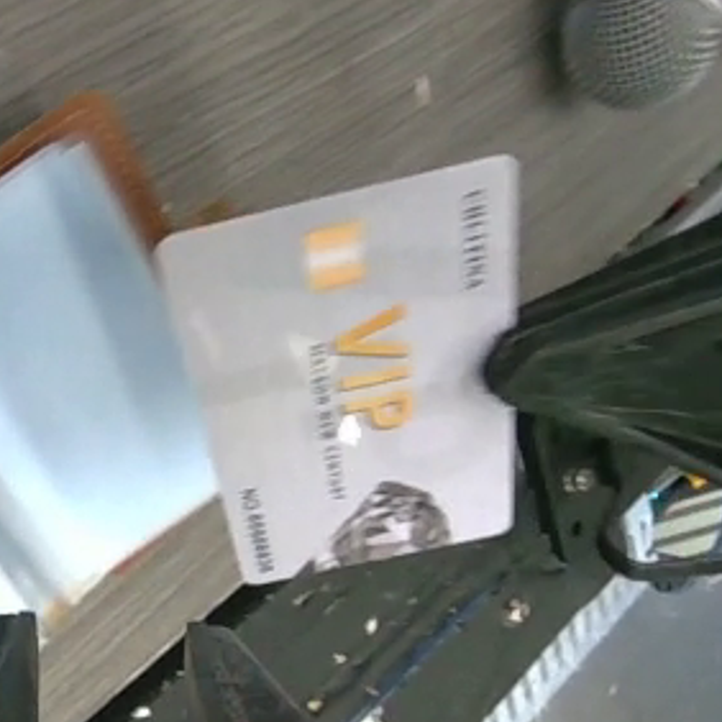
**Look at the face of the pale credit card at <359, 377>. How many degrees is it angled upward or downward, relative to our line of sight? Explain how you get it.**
Normal (right, down, forward): [0.20, 0.57, -0.80]
Result: down by 36°

